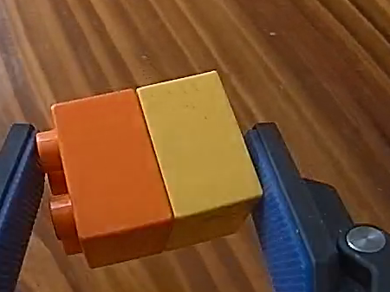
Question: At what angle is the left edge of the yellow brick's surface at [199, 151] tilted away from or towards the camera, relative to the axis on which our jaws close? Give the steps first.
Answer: Normal (right, down, forward): (0.10, -0.43, -0.90)
Line between the fingertips: (0.99, -0.01, 0.12)
Result: 0 degrees

